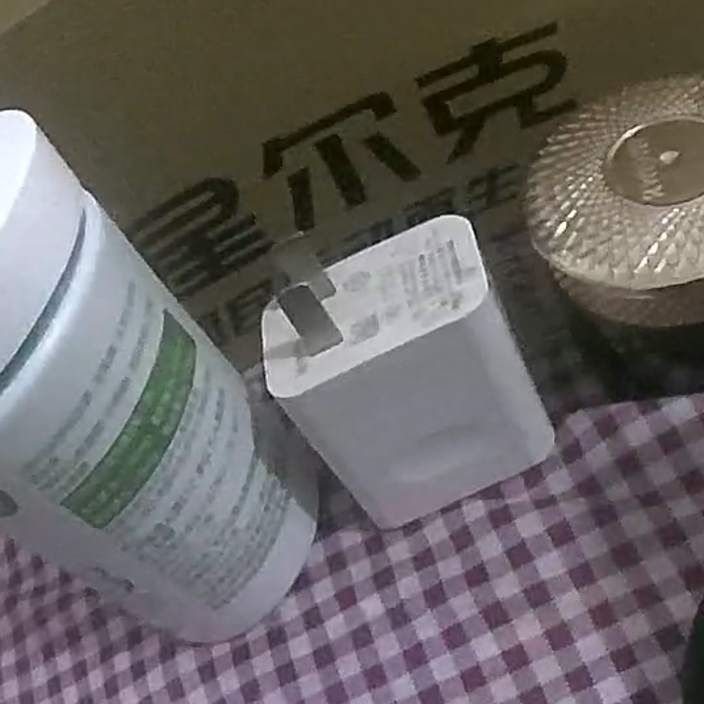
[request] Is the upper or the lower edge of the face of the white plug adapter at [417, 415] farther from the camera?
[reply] the lower edge
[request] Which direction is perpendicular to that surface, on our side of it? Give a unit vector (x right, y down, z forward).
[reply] x=0.13, y=0.68, z=-0.72
